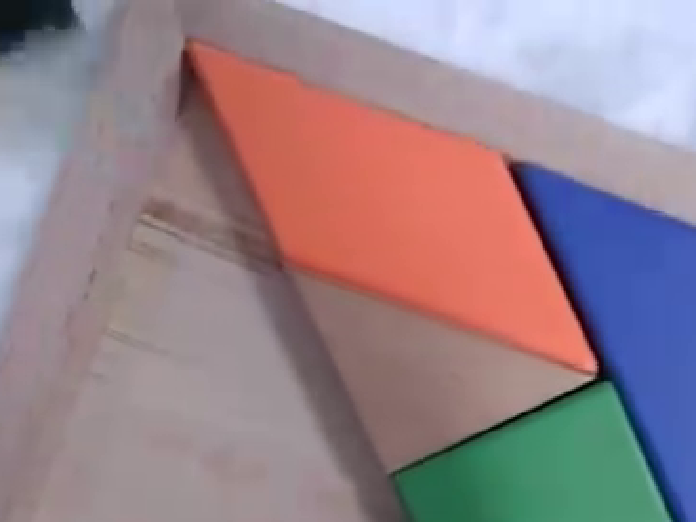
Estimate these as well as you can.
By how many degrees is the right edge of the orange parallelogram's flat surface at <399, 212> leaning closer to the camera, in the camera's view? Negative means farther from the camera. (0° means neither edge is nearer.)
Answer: 3
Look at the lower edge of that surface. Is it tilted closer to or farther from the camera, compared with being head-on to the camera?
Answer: Closer
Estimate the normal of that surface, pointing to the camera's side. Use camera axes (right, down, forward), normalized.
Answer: (-0.11, -0.20, -0.97)
